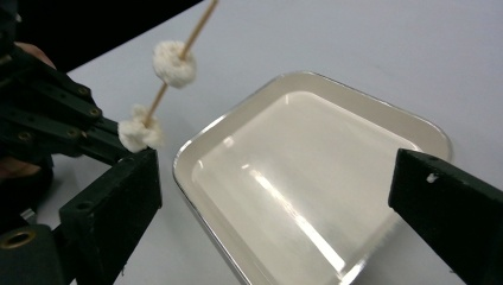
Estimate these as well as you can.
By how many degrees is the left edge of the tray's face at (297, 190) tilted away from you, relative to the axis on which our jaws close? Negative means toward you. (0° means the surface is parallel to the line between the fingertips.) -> 16
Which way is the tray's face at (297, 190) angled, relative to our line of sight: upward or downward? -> Up.
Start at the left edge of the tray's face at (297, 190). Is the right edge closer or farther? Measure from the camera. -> Closer.
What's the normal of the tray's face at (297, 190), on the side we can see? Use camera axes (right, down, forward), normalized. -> [-0.26, -0.64, -0.72]
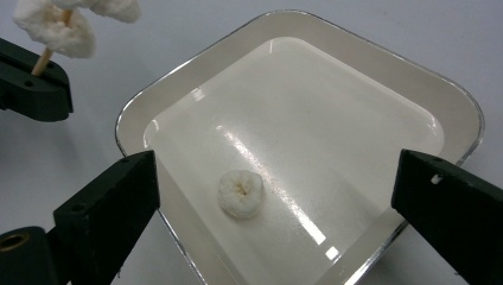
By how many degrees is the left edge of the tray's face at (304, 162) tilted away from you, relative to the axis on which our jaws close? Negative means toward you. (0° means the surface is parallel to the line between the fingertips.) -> 10
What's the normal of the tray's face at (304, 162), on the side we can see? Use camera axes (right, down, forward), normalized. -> [-0.16, -0.54, -0.83]
